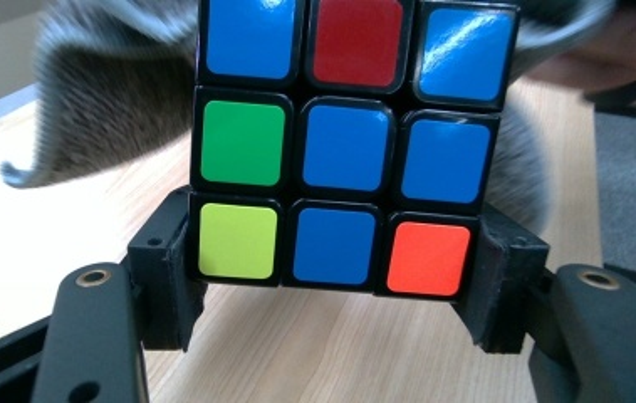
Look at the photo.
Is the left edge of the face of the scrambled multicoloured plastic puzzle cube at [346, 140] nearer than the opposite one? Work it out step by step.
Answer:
Normal (right, down, forward): (0.08, 0.23, -0.97)
Result: yes
